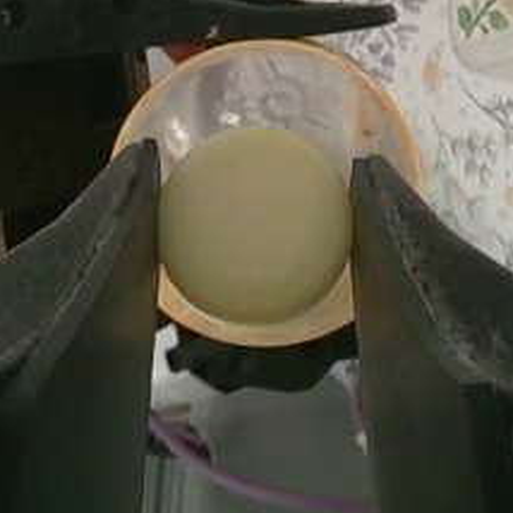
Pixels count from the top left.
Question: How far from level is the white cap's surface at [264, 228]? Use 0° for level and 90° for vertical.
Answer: 64°

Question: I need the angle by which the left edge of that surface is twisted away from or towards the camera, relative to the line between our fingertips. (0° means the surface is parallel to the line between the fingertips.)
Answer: towards the camera by 1°

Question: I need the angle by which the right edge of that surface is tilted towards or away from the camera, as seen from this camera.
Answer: away from the camera by 1°

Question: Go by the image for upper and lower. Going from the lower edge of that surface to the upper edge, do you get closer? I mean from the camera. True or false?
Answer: true

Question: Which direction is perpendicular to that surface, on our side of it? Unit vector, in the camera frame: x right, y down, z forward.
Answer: x=0.01, y=0.24, z=-0.97

